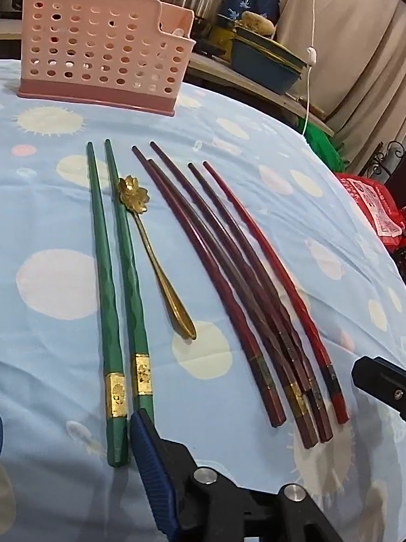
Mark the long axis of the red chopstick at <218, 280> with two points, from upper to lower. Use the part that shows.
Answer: <133, 146> and <279, 425>
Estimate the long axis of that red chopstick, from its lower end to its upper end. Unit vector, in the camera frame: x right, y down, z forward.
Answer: (-0.42, -0.78, 0.47)
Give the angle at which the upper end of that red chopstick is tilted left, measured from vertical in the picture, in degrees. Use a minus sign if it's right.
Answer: 28
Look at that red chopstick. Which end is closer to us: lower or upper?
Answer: Lower.
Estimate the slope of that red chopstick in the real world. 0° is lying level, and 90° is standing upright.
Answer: 1 degree.
